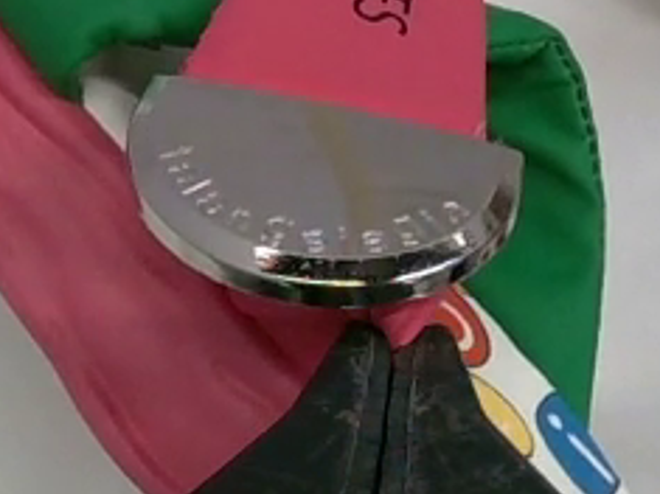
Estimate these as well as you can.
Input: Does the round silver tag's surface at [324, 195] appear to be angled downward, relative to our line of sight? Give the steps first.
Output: Normal (right, down, forward): x=0.08, y=-0.75, z=-0.65
Result: no
